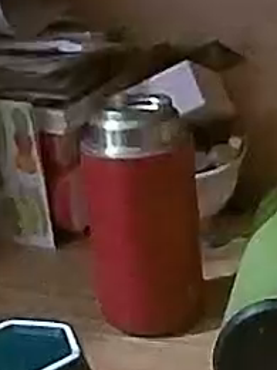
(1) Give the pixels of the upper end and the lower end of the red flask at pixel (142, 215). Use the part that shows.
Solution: (133, 93) and (151, 336)
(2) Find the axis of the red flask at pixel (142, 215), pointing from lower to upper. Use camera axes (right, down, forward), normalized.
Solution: x=-0.07, y=-0.95, z=-0.30
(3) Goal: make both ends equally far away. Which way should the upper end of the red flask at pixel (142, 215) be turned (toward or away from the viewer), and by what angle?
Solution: Turn it 20° away from the viewer
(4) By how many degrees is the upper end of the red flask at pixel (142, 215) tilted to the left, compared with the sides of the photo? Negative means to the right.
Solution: 4
